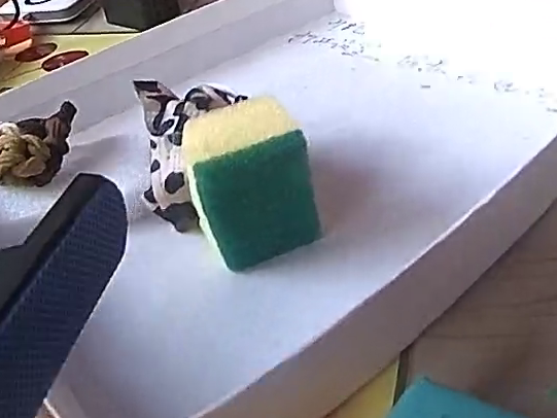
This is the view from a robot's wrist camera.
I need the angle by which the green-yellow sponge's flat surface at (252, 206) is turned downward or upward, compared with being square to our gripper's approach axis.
10° down
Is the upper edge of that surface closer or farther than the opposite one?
closer
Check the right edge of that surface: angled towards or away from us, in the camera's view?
away
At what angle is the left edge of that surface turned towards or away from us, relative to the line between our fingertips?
27° towards
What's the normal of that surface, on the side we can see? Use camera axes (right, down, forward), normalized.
[0.32, 0.64, -0.70]
